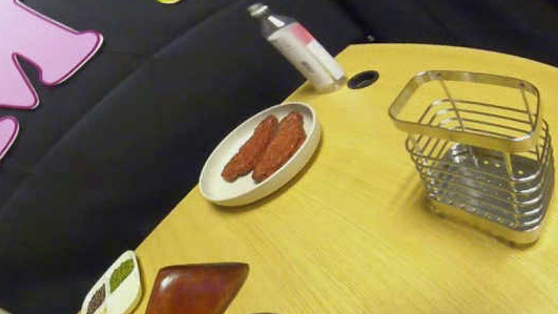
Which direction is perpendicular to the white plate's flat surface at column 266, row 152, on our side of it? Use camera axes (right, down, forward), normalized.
[-0.62, -0.62, -0.49]

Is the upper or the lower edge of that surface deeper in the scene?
The upper edge

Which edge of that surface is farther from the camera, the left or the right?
The left edge

